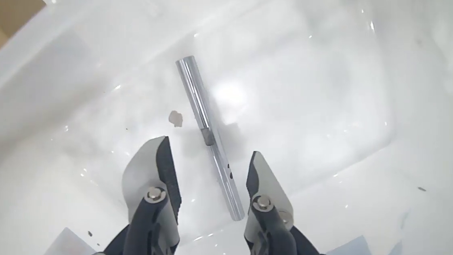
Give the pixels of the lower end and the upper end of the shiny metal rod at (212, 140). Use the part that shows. (240, 220) and (183, 58)
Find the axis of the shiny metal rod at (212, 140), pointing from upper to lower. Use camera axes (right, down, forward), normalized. (0.29, 0.91, 0.31)
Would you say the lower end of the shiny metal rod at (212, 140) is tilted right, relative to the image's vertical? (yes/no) yes
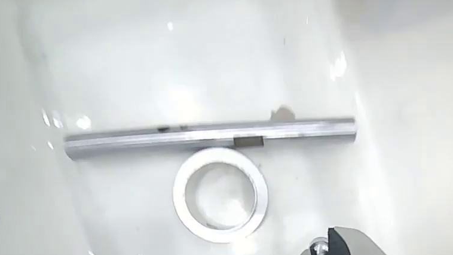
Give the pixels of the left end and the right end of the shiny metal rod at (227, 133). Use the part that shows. (64, 147) and (356, 127)
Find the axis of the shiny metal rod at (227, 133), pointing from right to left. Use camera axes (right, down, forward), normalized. (-0.98, 0.10, 0.19)
